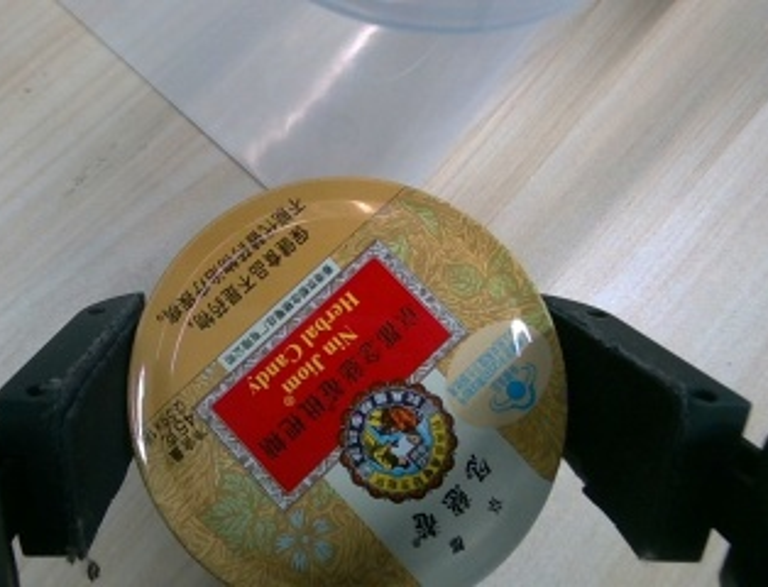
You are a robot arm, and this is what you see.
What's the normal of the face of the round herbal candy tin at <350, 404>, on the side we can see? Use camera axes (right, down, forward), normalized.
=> x=0.20, y=-0.16, z=-0.97
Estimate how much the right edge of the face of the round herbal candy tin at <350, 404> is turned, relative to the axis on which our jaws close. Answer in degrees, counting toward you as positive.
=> -2
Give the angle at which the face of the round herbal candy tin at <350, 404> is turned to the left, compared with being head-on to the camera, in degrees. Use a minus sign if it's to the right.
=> -8
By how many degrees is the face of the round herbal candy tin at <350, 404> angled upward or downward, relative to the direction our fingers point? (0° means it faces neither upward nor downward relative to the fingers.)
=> 27° up.
